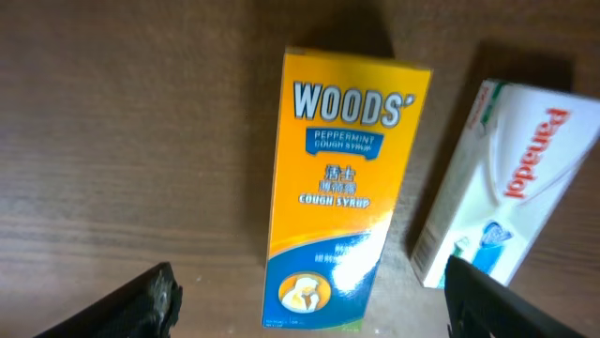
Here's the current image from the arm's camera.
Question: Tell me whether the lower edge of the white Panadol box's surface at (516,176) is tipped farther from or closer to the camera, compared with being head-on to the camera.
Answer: Farther.

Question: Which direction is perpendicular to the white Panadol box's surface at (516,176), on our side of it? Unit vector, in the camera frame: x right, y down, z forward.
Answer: [0.01, 0.41, -0.91]

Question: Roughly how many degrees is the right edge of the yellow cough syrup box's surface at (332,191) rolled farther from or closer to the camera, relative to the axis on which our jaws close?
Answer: 1° farther.

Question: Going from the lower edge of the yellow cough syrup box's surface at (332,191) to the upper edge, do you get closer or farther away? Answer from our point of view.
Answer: Closer.

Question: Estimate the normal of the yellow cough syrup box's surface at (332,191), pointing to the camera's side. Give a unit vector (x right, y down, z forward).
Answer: [0.02, 0.39, -0.92]

